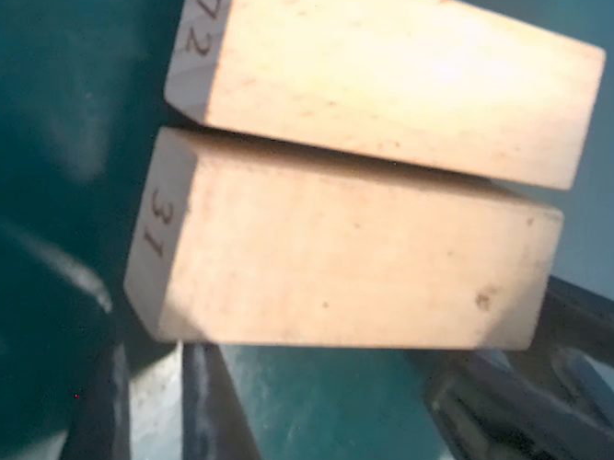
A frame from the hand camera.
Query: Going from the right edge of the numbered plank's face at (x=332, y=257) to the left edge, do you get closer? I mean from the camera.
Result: yes
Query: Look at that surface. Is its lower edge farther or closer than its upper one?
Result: farther
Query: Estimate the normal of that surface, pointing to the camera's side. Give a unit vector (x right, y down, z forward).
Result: [0.52, 0.42, -0.74]
